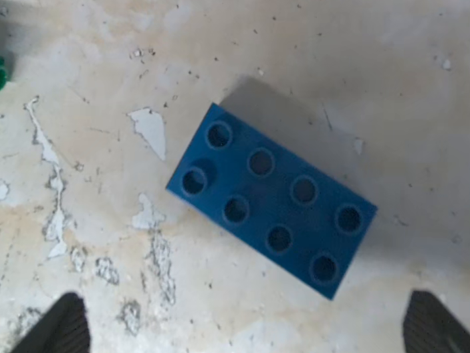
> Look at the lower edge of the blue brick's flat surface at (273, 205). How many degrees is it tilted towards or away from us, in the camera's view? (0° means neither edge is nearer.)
Away from us by 8°
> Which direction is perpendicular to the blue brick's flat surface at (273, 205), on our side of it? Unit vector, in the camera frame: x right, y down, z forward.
[-0.07, 0.08, -0.99]
